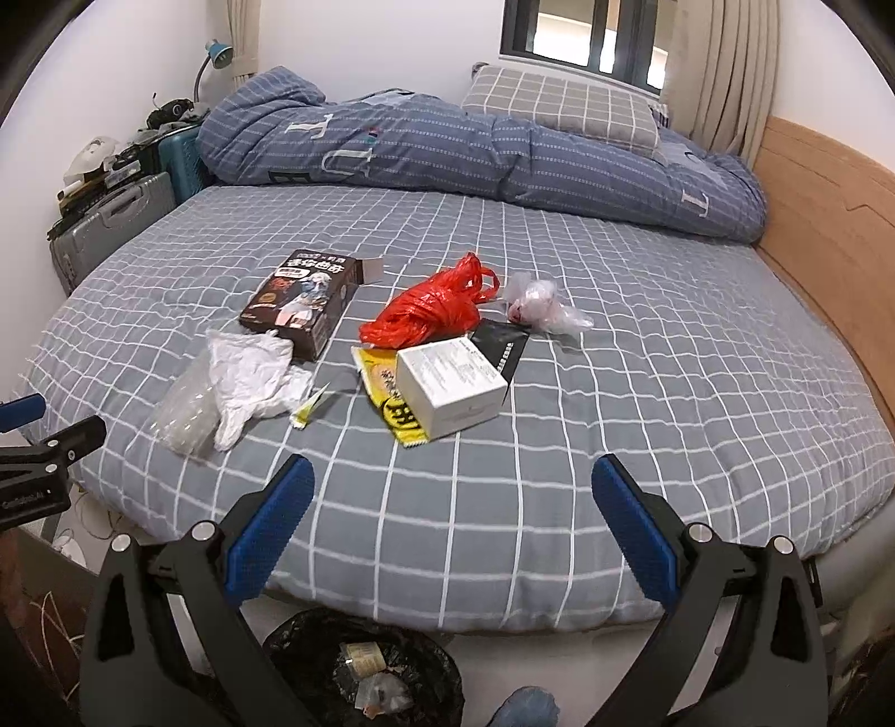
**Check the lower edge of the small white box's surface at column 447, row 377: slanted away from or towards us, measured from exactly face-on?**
towards us

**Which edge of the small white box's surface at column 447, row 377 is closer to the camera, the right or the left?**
the left edge

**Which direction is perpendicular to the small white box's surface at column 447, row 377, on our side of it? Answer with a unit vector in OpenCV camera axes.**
(0.14, -0.76, -0.64)

